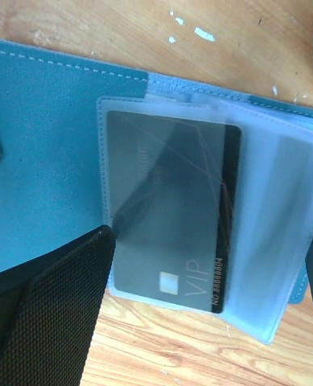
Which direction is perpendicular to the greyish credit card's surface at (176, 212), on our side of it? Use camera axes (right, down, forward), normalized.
x=-0.32, y=0.34, z=-0.88
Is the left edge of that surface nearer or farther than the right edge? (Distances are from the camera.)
Farther.
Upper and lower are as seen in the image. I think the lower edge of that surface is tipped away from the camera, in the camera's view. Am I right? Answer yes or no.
Yes.
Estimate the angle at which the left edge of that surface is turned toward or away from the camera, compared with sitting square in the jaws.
Away by 8°.
